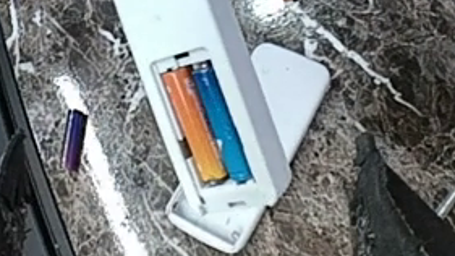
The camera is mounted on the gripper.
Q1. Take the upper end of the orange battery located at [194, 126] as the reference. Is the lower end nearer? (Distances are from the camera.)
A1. No.

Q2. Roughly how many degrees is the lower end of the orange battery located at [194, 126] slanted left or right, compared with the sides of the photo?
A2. 21° right.

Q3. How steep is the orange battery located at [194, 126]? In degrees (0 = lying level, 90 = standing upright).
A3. 27°.

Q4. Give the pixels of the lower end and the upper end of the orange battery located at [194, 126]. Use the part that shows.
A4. [216, 182] and [173, 69]

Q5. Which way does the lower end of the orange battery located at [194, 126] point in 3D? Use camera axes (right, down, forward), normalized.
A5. x=0.34, y=0.91, z=0.25

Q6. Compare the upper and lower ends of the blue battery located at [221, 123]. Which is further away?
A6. The lower end.

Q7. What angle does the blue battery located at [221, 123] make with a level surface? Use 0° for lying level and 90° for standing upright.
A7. 26°.

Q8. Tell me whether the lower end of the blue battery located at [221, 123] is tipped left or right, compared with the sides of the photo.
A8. Right.

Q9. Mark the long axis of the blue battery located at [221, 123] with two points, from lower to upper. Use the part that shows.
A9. [243, 182] and [200, 64]

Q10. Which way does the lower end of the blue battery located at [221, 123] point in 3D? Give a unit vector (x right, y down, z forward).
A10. x=0.33, y=0.92, z=0.22

